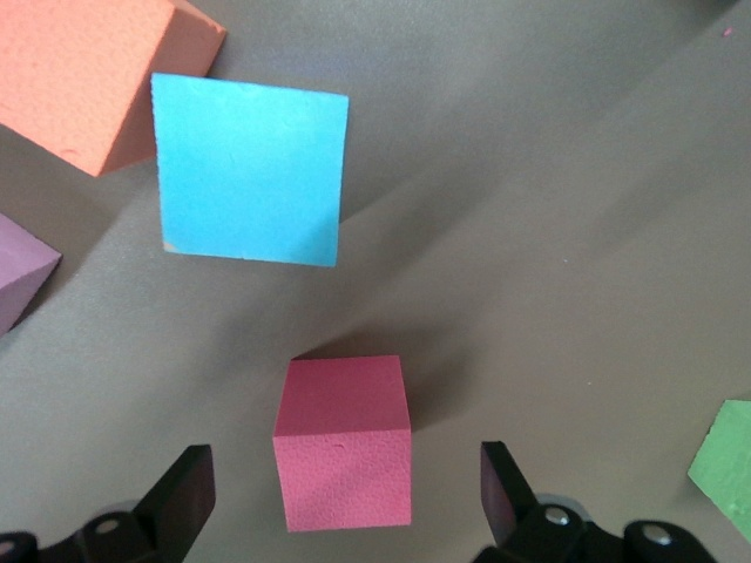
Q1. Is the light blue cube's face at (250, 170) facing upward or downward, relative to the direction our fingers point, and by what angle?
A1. 16° down

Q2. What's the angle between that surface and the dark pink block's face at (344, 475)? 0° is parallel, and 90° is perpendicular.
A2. 1°

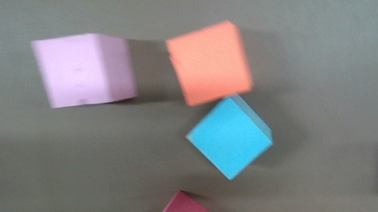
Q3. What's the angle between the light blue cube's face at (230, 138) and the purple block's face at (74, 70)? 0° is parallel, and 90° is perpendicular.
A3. 1°

